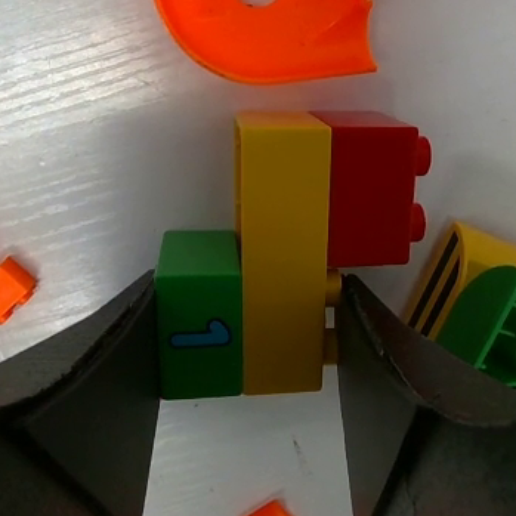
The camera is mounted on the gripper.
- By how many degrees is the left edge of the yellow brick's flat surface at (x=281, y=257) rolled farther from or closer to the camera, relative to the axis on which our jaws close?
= Closer by 6°
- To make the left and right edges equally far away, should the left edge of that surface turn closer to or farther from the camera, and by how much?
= Turn it farther from the camera by 7°
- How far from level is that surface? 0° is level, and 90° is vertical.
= 1°
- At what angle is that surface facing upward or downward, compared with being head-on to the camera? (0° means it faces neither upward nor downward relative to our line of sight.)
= Down by 20°
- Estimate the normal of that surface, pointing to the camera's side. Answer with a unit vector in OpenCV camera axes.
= [0.07, 0.34, -0.94]
